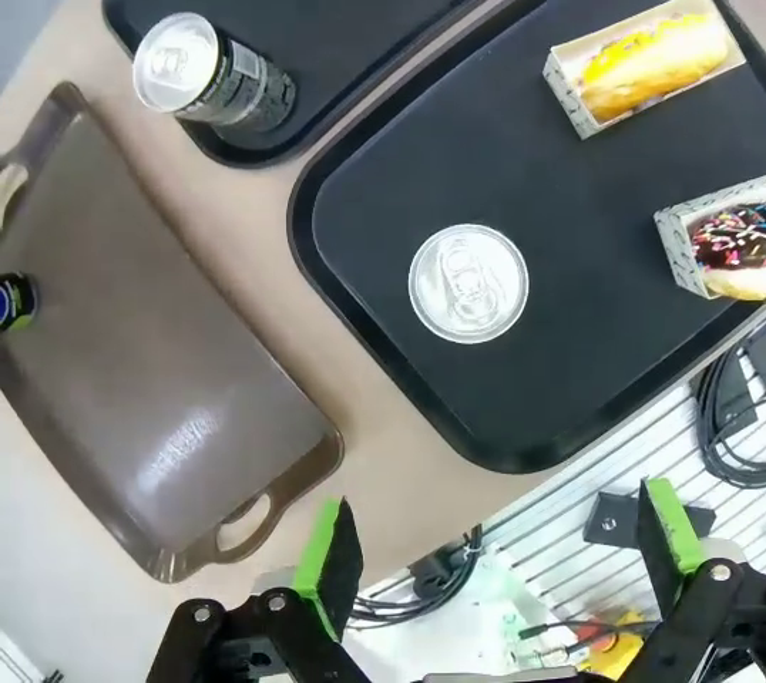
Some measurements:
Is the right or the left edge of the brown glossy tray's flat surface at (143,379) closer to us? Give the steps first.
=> Normal (right, down, forward): (-0.20, 0.27, -0.94)
Result: right
